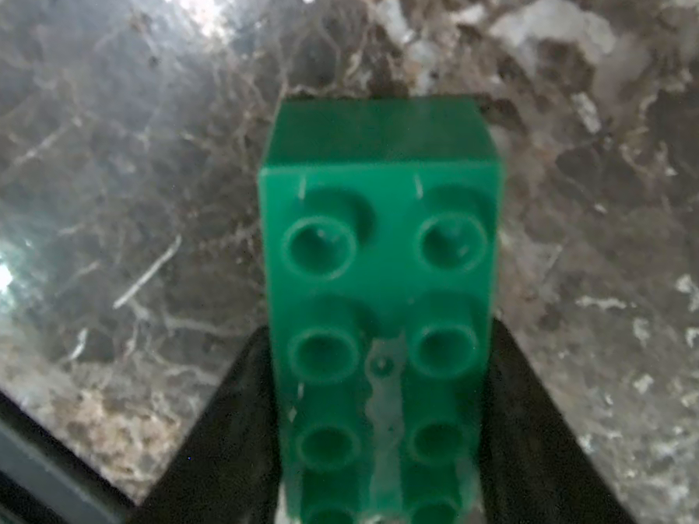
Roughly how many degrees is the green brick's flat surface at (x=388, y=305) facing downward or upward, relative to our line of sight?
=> 40° downward
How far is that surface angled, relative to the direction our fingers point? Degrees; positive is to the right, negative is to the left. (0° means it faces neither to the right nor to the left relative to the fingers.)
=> 4
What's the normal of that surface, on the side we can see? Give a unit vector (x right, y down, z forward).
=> x=0.01, y=0.59, z=-0.81
